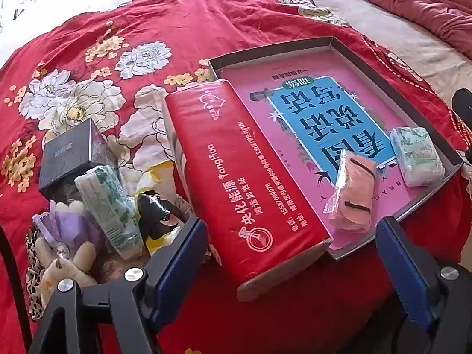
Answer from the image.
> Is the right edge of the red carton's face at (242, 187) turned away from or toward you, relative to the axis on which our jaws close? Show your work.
Normal (right, down, forward): x=-0.01, y=-0.53, z=-0.85
Line between the fingertips: x=0.98, y=0.02, z=-0.20
Result: away from me
